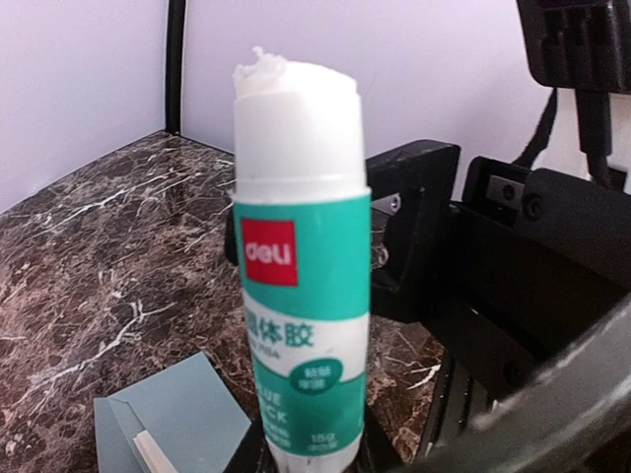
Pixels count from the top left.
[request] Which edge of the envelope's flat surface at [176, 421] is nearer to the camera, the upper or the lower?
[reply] the lower edge
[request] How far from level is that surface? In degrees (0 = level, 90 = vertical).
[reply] 2°
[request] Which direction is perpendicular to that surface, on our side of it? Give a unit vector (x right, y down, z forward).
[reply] x=0.19, y=-0.75, z=-0.64
